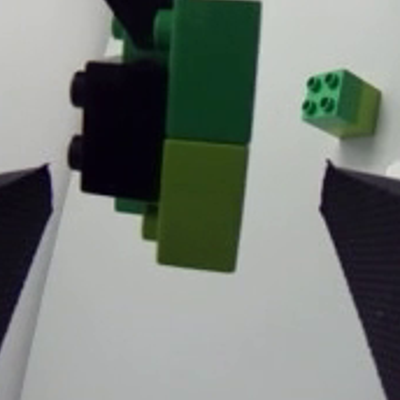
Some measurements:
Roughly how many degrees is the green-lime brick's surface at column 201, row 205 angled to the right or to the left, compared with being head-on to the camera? Left by 2 deg
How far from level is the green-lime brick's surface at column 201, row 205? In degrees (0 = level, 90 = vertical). 65 deg
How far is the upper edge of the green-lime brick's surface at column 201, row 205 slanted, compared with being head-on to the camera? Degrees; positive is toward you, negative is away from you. 22
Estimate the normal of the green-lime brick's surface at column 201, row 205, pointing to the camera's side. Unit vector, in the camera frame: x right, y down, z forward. x=-0.04, y=0.36, z=-0.93
